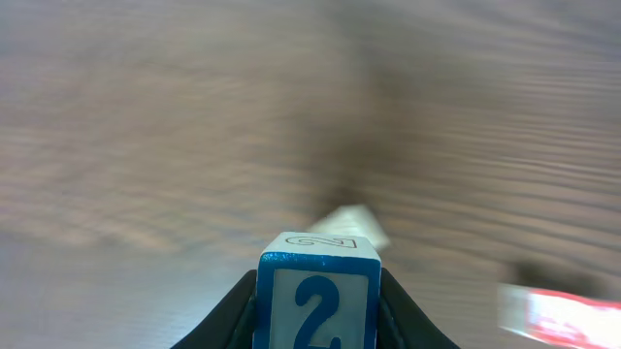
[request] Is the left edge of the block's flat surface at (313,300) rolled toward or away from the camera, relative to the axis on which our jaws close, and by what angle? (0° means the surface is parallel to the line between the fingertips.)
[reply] 0 deg
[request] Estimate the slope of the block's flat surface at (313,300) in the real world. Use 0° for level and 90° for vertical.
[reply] 7 deg
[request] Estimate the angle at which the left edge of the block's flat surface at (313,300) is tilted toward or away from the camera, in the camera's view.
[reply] 0 deg
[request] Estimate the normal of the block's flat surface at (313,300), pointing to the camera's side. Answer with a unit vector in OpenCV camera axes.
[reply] [-0.01, -0.12, -0.99]
